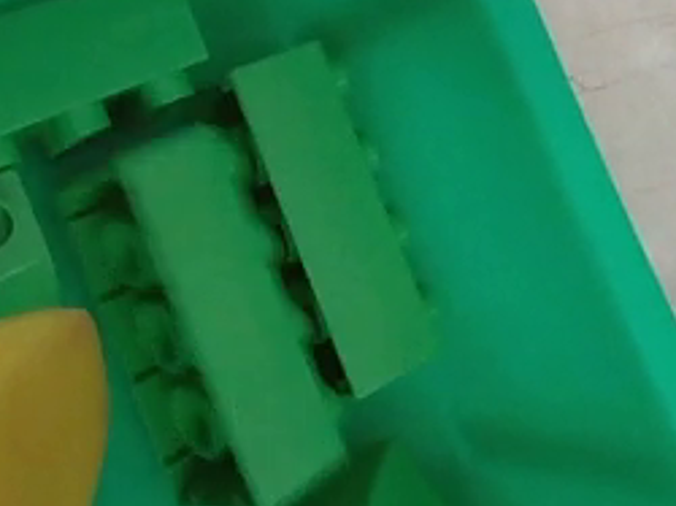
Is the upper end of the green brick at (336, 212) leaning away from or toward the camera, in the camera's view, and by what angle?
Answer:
toward by 5°
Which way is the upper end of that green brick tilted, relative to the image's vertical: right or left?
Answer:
left
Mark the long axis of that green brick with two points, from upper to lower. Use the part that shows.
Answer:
(275, 54) and (400, 378)
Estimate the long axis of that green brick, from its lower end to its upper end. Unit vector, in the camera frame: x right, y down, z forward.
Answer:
(-0.37, -0.92, -0.11)
